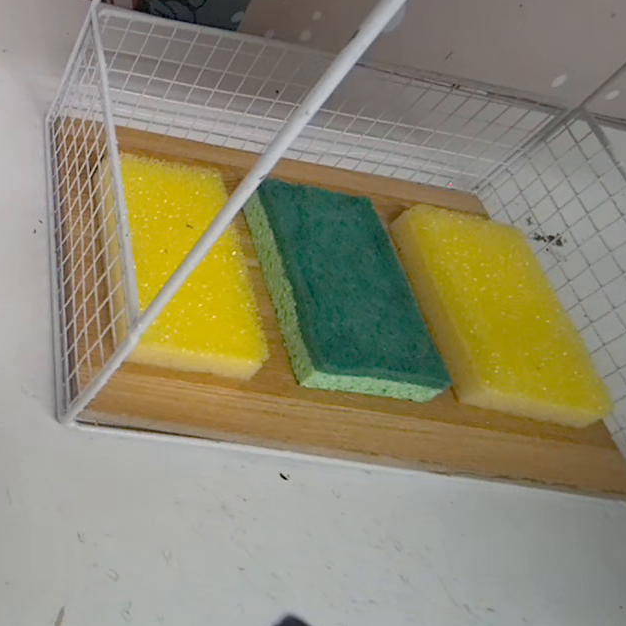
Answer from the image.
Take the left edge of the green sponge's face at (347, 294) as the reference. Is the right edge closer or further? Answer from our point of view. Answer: further
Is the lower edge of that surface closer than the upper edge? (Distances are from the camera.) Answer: yes
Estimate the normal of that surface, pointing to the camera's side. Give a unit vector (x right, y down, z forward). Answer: [0.55, -0.56, -0.62]
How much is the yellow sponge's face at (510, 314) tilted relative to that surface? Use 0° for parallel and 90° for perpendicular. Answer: 1°
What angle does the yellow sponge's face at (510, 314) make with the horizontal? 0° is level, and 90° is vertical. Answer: 2°
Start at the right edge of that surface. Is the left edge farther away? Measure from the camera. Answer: no
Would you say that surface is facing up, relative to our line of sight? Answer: yes
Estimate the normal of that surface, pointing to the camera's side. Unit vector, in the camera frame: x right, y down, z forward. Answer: [0.53, -0.57, -0.63]
